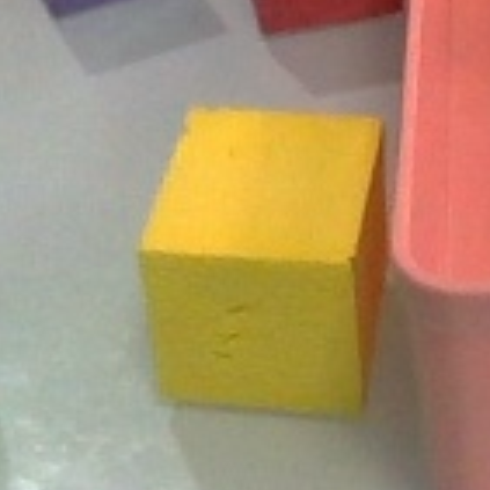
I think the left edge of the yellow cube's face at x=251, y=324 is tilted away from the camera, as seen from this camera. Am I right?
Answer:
Yes
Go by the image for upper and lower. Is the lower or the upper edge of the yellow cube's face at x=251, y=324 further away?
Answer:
The lower edge
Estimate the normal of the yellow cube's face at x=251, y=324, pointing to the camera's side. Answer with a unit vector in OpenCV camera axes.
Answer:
(-0.21, 0.70, -0.69)
